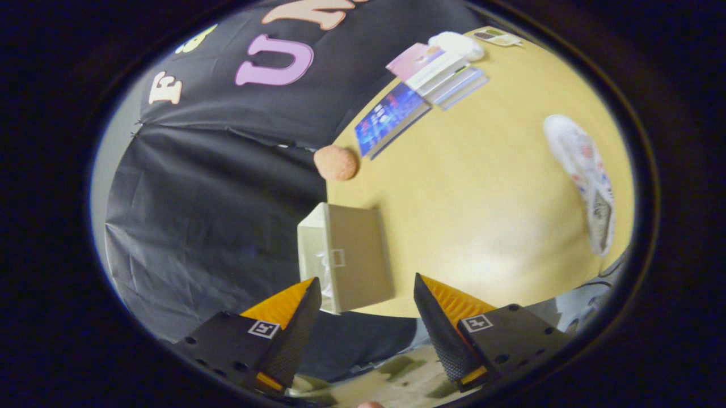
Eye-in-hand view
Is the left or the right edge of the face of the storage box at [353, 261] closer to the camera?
Left.
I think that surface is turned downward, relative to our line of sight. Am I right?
No.
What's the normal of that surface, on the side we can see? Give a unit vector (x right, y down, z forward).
x=0.68, y=-0.36, z=-0.64
